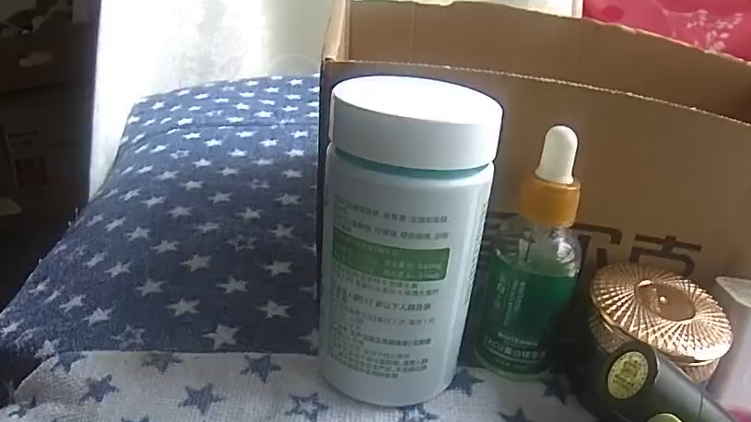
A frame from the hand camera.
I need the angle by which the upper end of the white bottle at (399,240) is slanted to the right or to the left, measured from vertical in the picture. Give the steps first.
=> Ends: upper (416,77); lower (381,404)
Result: 6° right
